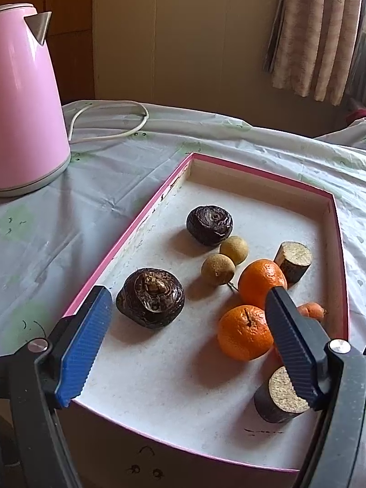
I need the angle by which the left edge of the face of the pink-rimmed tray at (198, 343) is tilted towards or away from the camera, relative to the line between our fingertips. towards by 5°
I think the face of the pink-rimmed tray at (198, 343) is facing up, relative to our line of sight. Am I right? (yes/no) yes
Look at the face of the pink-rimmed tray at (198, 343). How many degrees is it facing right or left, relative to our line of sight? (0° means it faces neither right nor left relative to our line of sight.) right by 8°
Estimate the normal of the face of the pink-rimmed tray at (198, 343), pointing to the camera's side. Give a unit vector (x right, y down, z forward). (0.08, -0.69, -0.72)
